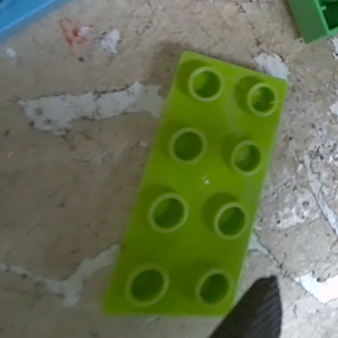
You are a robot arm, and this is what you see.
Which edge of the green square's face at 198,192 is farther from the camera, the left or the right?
Right.
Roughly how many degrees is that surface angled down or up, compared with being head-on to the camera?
4° down.
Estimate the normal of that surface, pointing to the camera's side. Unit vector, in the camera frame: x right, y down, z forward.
(0.13, 0.03, -0.99)
